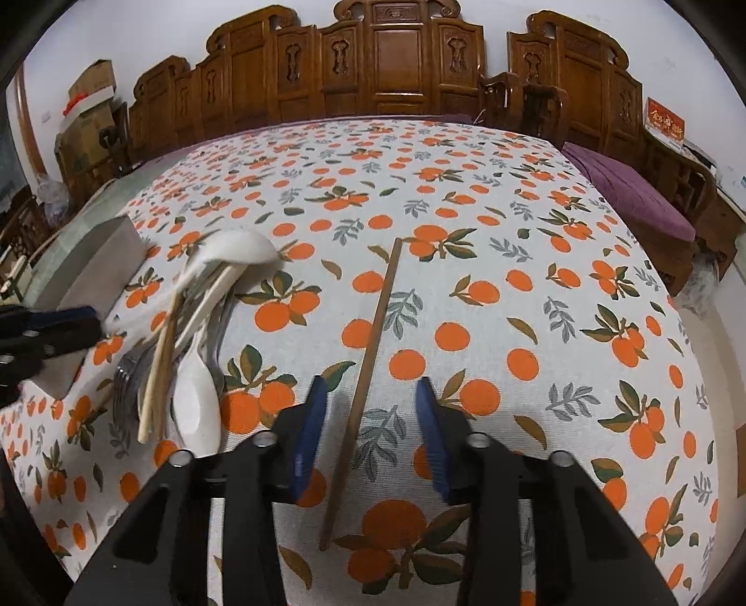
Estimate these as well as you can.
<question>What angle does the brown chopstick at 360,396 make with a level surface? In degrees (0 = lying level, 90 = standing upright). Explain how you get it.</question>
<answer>Ends: upper 398,238; lower 321,550
Axis, lower to upper (right, down, forward): x=0.20, y=-0.74, z=0.64
Up: x=-0.06, y=-0.66, z=-0.75
Result: 0 degrees.</answer>
